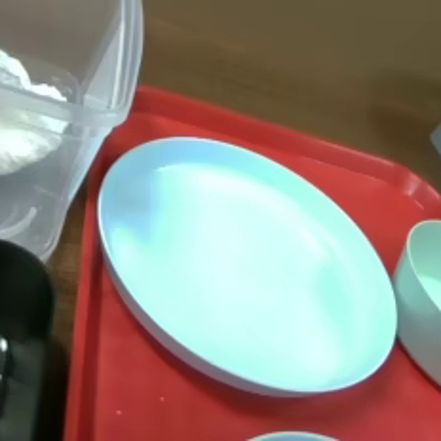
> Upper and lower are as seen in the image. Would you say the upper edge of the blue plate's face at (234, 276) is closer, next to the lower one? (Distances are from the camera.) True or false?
false
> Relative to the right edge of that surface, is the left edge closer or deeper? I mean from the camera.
closer
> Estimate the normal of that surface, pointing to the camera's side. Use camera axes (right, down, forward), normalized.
(0.39, -0.69, -0.61)
